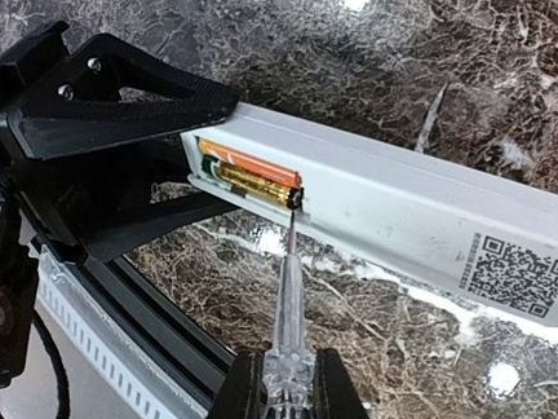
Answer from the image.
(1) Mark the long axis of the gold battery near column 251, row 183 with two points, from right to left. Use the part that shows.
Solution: column 301, row 204 and column 201, row 161
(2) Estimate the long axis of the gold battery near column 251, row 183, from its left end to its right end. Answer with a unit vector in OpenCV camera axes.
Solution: x=0.81, y=0.35, z=-0.47
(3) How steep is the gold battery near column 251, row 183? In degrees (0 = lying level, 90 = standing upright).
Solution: 1°
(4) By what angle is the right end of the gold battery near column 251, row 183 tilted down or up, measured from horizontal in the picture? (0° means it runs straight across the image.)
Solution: down by 23°
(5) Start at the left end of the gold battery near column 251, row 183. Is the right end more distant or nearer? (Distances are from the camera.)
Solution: nearer
